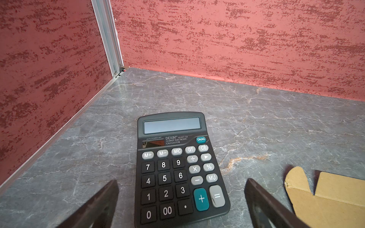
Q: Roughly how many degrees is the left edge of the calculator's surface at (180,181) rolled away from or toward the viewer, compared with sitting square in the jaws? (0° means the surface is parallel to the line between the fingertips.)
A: Toward the viewer by 6°.
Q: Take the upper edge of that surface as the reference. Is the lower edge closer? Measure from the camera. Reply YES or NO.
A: YES
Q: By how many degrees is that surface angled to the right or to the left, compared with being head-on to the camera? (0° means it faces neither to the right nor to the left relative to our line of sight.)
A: To the right by 6°.
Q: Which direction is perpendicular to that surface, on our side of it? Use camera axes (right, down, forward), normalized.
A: x=0.12, y=-0.62, z=-0.77
